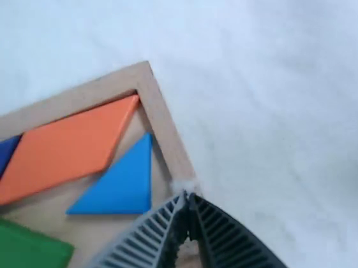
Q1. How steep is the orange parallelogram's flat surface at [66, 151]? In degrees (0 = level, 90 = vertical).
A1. 5 degrees.

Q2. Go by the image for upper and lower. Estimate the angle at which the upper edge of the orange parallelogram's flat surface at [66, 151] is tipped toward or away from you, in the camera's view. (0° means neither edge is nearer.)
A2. 5 degrees away.

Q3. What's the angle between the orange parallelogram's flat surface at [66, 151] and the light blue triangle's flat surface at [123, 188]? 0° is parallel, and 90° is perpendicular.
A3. 3 degrees.

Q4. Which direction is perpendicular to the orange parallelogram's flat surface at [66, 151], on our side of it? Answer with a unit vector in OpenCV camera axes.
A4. [-0.07, -0.14, -0.99]

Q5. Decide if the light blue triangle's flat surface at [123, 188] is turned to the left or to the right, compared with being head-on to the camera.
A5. Left.

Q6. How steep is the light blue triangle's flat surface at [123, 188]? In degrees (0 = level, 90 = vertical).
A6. 6 degrees.

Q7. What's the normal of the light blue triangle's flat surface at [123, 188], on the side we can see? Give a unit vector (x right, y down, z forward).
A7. [-0.11, -0.12, -0.99]

